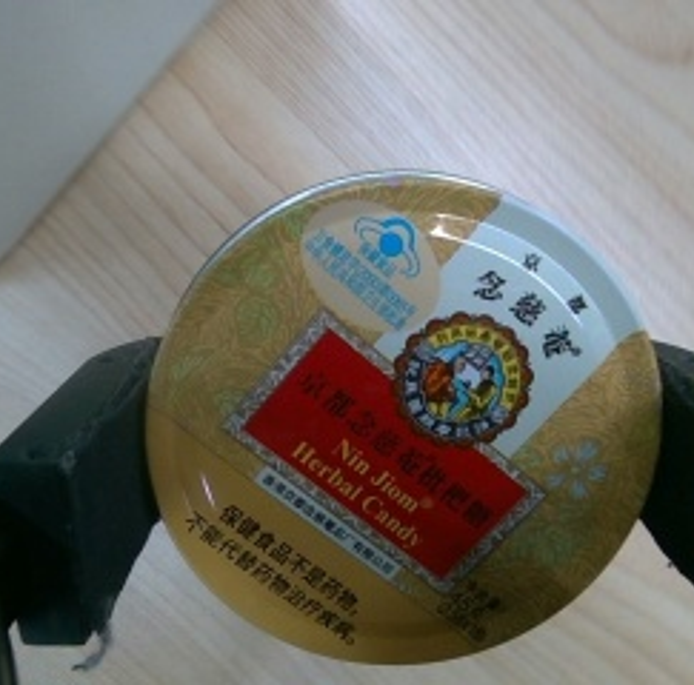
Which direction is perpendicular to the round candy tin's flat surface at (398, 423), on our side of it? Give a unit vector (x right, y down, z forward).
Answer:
x=0.03, y=0.22, z=-0.98
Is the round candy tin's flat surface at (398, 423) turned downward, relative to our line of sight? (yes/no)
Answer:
Yes
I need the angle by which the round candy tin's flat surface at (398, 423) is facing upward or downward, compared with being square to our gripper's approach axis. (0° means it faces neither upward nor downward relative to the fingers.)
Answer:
5 deg up
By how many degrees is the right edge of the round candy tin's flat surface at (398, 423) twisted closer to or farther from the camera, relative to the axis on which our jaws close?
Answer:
1 deg farther
